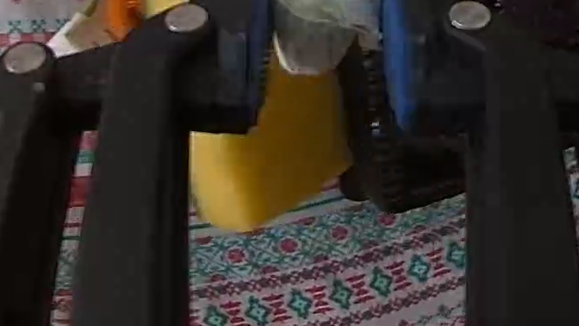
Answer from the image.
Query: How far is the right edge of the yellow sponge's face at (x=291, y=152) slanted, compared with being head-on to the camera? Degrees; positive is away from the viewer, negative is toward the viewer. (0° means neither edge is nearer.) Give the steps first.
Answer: Normal (right, down, forward): (0.71, 0.15, -0.69)
Result: 46
